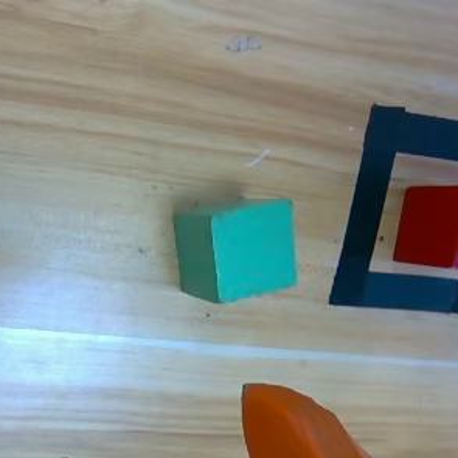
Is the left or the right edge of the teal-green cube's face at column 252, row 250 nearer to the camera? left
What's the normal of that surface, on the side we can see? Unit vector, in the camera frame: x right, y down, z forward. [0.47, 0.04, -0.88]
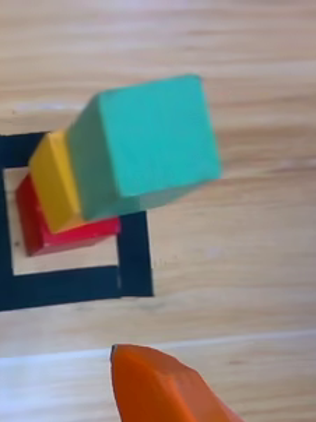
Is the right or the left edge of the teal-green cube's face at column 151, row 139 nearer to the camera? left
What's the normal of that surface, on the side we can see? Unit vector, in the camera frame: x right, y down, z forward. [0.41, -0.20, -0.89]
